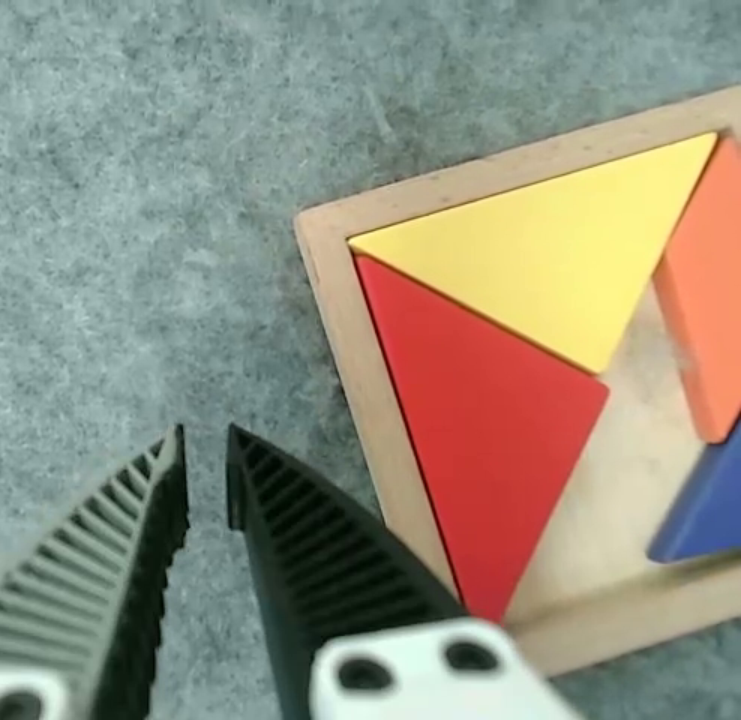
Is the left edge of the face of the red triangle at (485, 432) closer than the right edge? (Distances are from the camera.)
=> yes
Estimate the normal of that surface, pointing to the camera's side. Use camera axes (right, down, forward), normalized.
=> x=0.16, y=-0.11, z=-0.98
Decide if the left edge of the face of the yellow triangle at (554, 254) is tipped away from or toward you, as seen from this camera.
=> toward
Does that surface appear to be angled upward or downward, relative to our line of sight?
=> up
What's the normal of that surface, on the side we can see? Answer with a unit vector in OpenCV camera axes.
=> x=0.17, y=-0.13, z=-0.98
